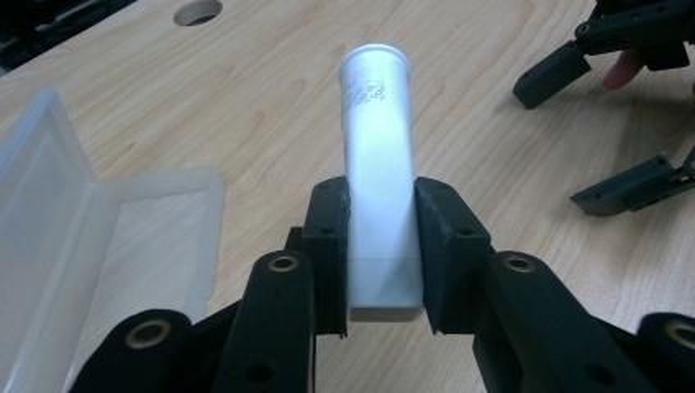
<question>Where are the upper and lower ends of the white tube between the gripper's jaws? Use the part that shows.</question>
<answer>379,44 and 389,320</answer>
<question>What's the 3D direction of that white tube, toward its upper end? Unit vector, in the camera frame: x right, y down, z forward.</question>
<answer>[0.01, -0.90, 0.44]</answer>
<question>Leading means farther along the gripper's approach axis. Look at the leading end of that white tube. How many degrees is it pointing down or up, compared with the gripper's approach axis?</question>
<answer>46° up.</answer>
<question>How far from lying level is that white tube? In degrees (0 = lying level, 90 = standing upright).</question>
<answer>8°.</answer>
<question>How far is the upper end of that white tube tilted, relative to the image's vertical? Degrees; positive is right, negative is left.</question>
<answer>-2</answer>
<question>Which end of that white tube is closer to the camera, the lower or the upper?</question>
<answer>Lower.</answer>
